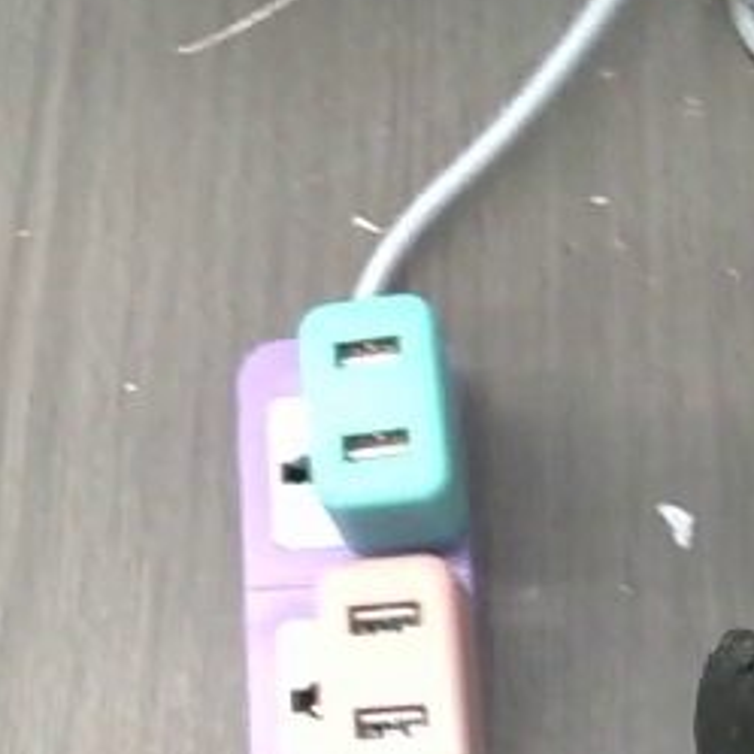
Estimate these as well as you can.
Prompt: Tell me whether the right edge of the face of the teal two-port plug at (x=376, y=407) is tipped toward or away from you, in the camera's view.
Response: Toward

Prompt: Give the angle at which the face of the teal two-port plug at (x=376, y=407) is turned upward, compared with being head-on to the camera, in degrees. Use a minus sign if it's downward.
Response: 18

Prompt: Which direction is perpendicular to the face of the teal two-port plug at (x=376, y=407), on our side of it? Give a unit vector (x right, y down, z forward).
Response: x=-0.16, y=-0.33, z=-0.93

